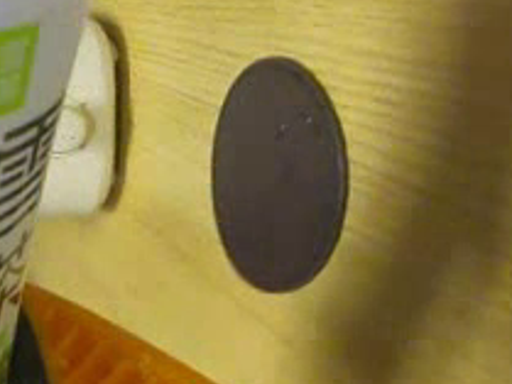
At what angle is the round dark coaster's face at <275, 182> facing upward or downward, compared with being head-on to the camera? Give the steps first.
Normal (right, down, forward): x=-0.87, y=0.04, z=-0.49
Result: downward by 4°
